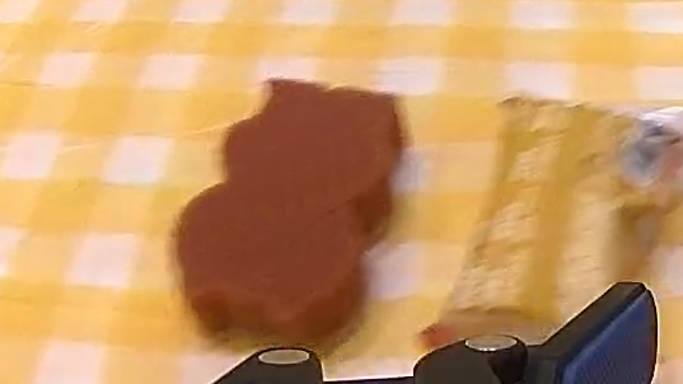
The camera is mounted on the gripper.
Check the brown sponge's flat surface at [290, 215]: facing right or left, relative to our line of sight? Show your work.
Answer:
Normal (right, down, forward): (-0.16, -0.68, -0.71)
Result: left
